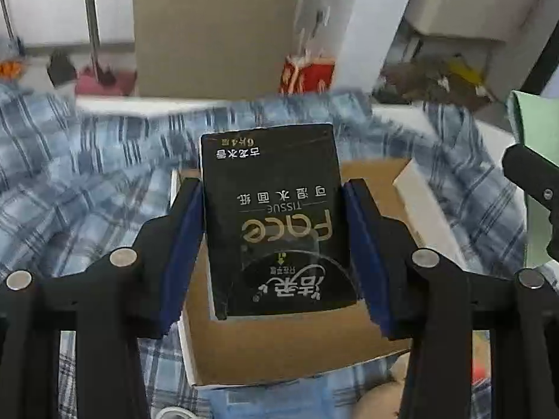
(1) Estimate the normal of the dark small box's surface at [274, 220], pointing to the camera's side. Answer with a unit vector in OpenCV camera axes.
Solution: [-0.05, -0.13, -0.99]
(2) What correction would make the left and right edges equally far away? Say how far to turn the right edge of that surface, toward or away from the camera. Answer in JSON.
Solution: {"turn": "away", "degrees": 4}
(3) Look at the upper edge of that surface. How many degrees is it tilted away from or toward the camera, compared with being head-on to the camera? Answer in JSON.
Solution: {"direction": "away", "degrees": 6}
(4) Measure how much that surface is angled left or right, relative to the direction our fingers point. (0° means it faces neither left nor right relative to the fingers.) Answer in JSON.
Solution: {"direction": "left", "degrees": 6}
